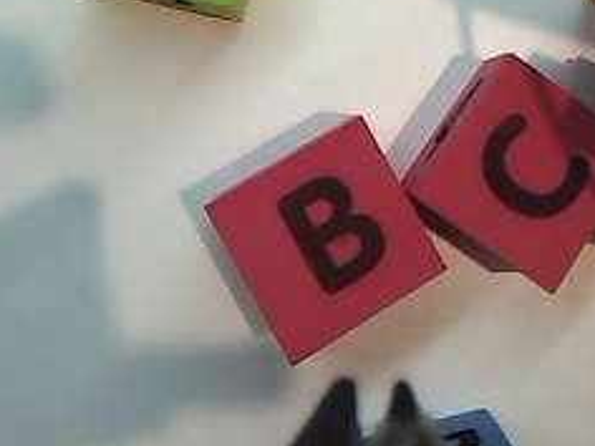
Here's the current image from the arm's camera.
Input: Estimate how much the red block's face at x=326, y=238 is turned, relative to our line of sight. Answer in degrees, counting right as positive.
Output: 1
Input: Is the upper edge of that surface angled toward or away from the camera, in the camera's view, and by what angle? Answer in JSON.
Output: {"direction": "toward", "degrees": 5}
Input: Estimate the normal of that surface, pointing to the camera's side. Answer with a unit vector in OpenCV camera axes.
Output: [-0.01, 0.08, -1.00]
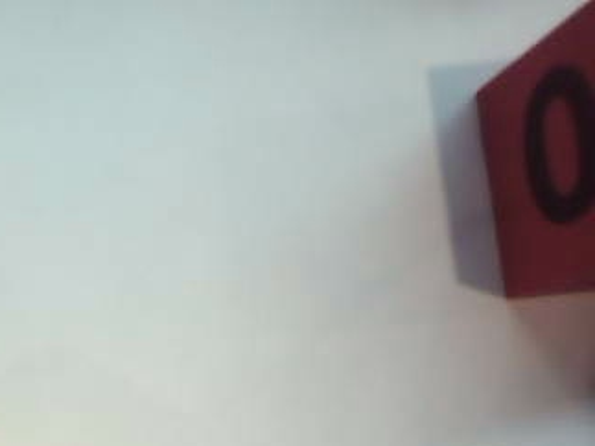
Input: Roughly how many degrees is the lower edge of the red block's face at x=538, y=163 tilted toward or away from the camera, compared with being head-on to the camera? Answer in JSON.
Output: {"direction": "none", "degrees": 0}
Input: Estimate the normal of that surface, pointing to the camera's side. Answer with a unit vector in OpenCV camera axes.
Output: [-0.94, 0.04, -0.35]
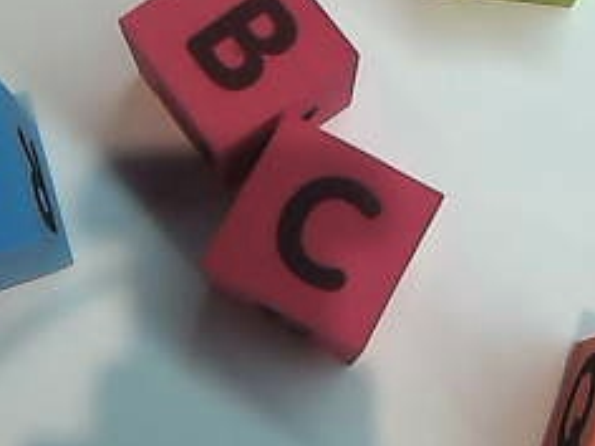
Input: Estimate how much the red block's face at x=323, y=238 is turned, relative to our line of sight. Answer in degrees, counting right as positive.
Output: 2
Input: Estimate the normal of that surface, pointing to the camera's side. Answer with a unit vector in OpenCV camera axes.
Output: [0.02, -0.18, -0.98]
